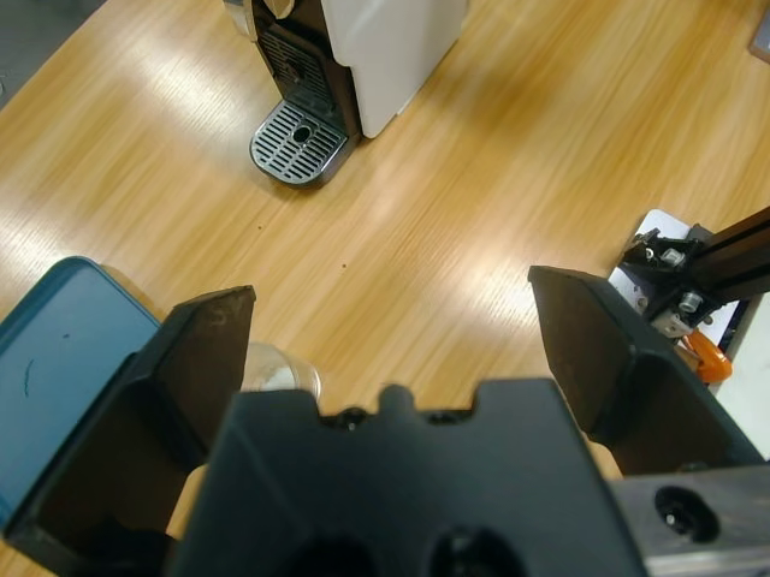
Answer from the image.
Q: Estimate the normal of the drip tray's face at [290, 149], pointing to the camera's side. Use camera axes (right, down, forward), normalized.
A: (-0.06, -0.25, -0.97)
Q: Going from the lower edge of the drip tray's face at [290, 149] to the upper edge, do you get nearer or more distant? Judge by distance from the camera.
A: more distant
